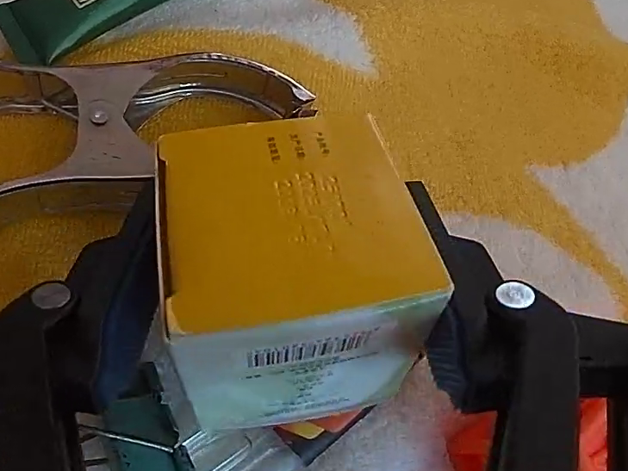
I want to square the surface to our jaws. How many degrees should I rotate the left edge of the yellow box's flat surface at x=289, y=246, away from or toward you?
0 degrees.

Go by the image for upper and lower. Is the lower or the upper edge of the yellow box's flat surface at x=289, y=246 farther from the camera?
Upper.

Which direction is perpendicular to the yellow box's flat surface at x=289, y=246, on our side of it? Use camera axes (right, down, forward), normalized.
x=0.05, y=-0.59, z=-0.81

